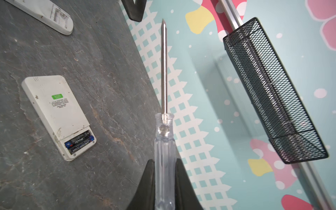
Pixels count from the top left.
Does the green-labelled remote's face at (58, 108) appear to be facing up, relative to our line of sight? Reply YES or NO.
YES
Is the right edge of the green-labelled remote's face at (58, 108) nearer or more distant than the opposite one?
More distant
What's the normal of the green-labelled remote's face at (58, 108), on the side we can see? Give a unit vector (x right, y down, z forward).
[0.85, -0.37, -0.36]
